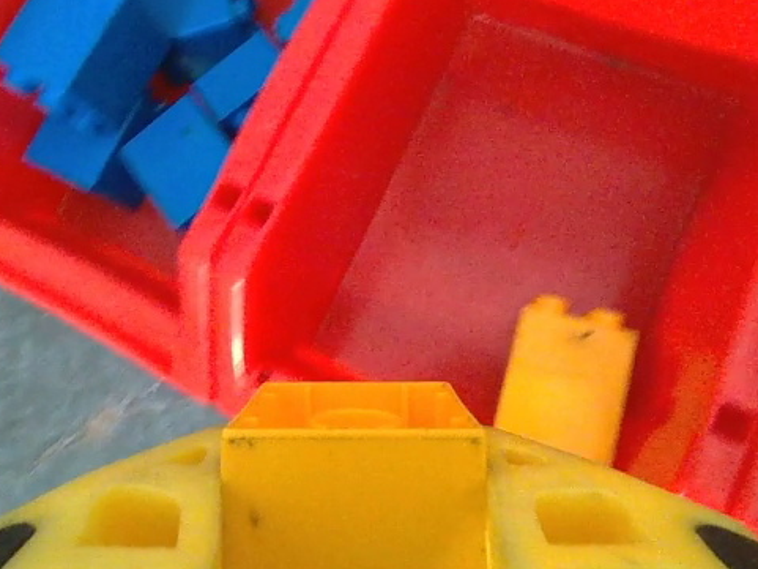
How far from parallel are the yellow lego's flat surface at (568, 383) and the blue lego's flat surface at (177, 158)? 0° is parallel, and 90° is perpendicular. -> 1°
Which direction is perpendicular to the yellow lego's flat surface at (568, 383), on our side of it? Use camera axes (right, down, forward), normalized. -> [-0.14, -0.14, -0.98]
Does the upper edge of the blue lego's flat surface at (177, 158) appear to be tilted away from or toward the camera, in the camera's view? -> away
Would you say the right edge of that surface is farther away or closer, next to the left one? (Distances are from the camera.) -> closer
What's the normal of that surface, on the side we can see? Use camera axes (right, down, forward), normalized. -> [-0.15, -0.12, -0.98]
